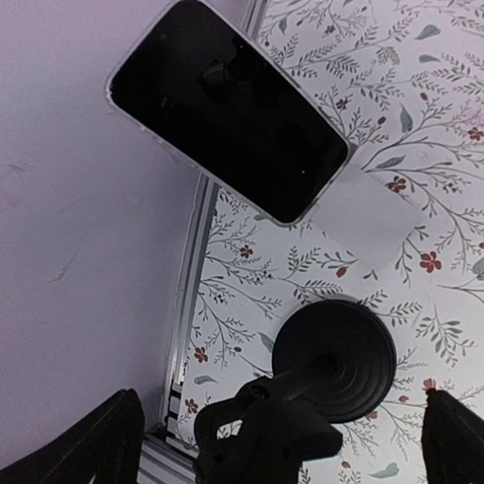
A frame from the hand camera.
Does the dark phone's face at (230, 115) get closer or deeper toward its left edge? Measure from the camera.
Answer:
closer
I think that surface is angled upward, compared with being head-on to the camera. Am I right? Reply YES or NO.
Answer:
NO
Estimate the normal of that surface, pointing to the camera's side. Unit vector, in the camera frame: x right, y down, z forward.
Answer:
(0.31, 0.46, -0.83)
